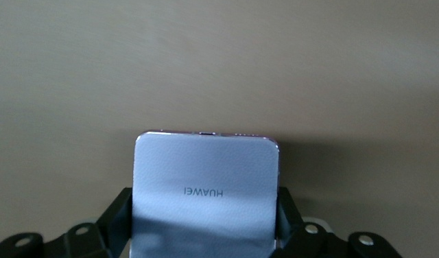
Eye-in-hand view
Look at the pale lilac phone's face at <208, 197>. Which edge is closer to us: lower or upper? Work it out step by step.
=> Normal (right, down, forward): (-0.03, 0.07, -1.00)
Result: Upper
